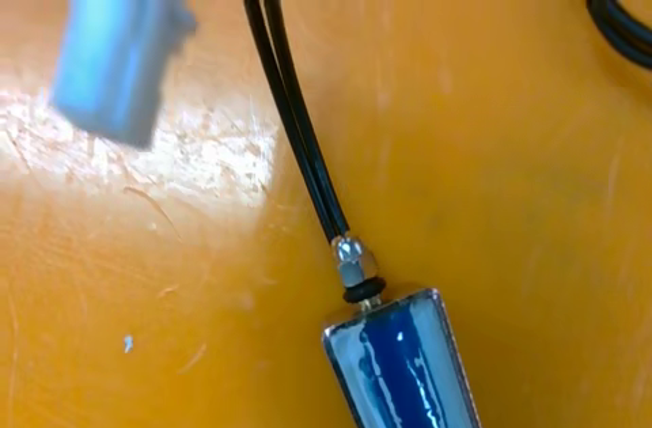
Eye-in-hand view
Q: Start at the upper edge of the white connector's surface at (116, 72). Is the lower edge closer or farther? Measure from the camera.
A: Closer.
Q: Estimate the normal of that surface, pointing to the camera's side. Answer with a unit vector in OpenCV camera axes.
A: [-0.01, -0.08, -1.00]
